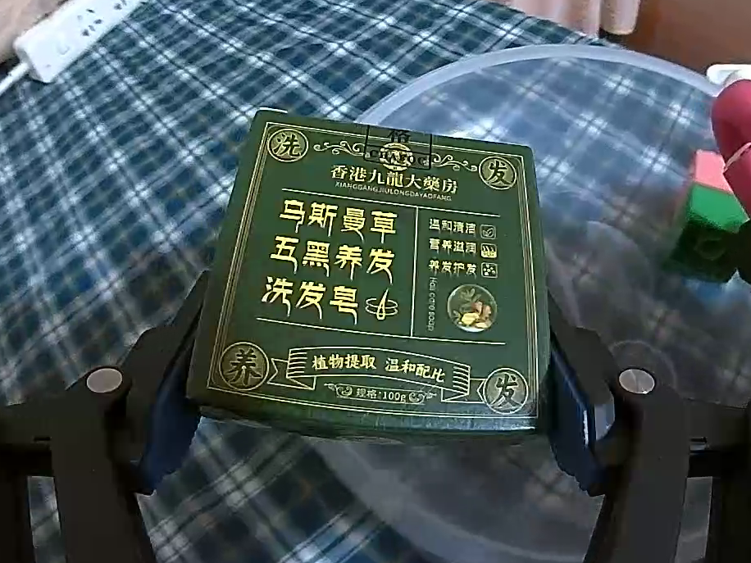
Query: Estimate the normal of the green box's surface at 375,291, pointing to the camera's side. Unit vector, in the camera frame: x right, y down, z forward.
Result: (0.12, -0.34, -0.93)
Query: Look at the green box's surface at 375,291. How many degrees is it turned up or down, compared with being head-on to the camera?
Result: up by 19°
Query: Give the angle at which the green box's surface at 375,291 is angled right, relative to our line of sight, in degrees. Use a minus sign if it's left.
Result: 7
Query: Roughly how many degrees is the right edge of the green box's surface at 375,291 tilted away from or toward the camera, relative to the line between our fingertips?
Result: away from the camera by 5°
